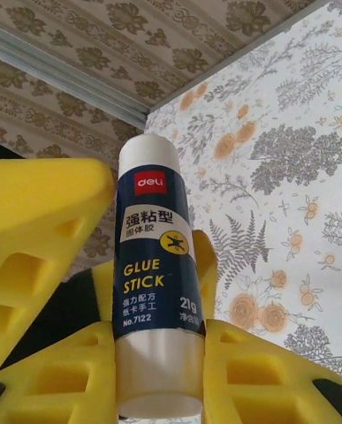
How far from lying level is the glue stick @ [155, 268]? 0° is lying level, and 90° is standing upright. 3°.
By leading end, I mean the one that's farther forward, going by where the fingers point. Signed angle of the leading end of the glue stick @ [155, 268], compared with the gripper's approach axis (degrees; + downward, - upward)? -25
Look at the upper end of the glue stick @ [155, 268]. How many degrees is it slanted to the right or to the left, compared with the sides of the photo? To the left by 3°.
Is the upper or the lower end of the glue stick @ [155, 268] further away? The upper end.
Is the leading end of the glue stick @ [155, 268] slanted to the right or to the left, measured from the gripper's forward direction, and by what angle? To the left by 2°.
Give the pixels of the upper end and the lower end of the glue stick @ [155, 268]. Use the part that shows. [148, 134] and [162, 418]
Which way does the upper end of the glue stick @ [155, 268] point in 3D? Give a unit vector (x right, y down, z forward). (-0.07, -0.76, 0.64)
